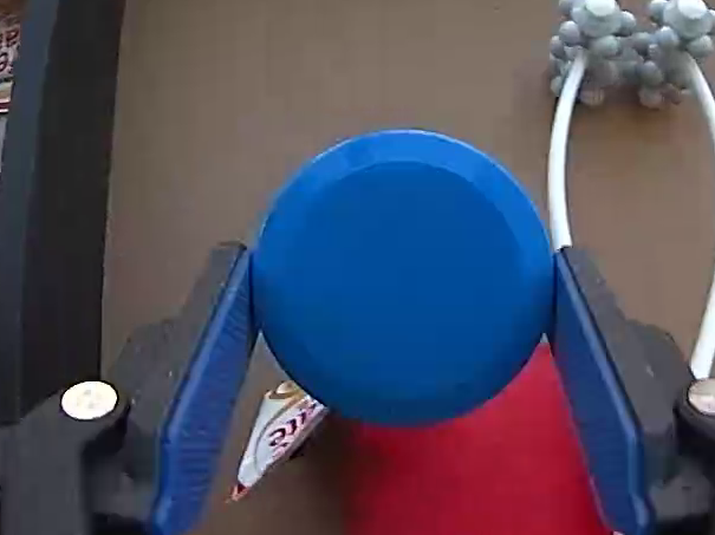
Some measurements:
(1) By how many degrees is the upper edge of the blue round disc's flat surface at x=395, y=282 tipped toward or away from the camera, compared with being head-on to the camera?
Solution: 7° toward
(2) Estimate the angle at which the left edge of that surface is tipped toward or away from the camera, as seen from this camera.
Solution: 2° away
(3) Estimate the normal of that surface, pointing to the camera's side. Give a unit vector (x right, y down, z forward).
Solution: x=-0.08, y=0.09, z=-0.99
